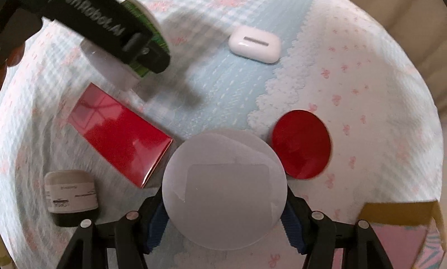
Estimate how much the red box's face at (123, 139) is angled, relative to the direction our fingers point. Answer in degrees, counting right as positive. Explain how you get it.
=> Normal (right, down, forward): x=0.09, y=-0.24, z=-0.97
Fingers: x=0.00, y=-0.24, z=0.97
Result: 6
